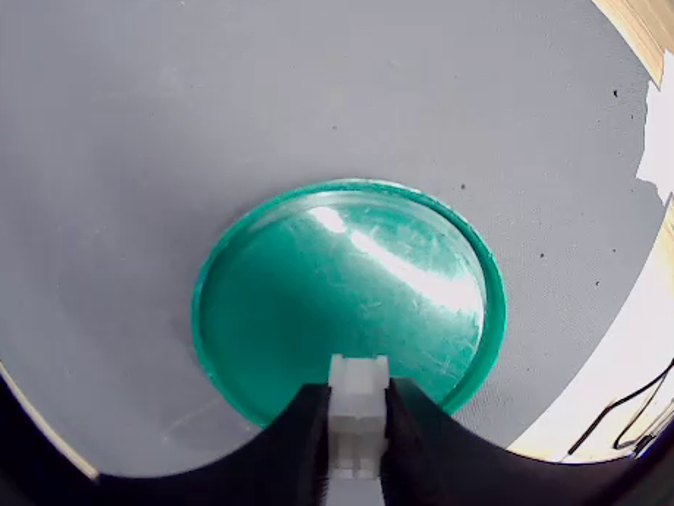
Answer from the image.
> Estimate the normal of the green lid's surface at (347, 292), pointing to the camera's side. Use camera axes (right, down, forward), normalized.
x=0.04, y=0.19, z=-0.98
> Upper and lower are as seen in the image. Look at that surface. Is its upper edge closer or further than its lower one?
Closer.
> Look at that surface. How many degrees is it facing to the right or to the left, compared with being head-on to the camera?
Right by 4°.
